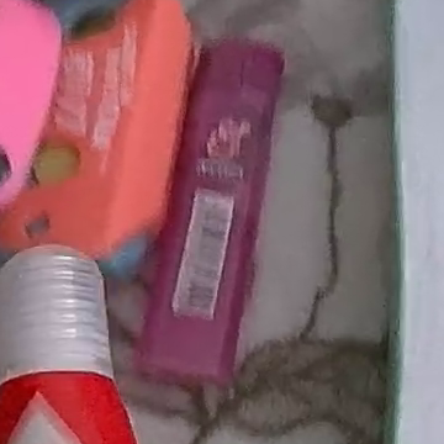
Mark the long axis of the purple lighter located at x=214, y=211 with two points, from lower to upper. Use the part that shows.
x=182, y=384 and x=240, y=38
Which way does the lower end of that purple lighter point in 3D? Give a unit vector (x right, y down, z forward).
x=-0.16, y=0.91, z=-0.38
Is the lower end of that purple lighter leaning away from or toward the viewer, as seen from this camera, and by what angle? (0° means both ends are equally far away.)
25 degrees toward.
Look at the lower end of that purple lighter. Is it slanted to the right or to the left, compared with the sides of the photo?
Left.
